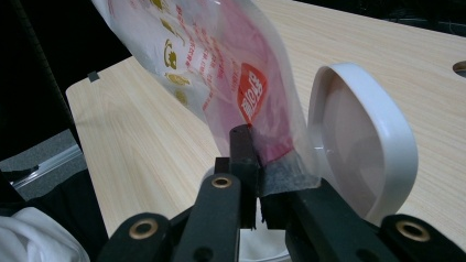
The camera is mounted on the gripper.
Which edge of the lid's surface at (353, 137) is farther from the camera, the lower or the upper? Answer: the lower edge
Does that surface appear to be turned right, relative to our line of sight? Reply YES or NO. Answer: NO
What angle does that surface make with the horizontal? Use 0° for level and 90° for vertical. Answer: 87 deg
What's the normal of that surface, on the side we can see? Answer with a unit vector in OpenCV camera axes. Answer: [-0.99, 0.17, 0.01]
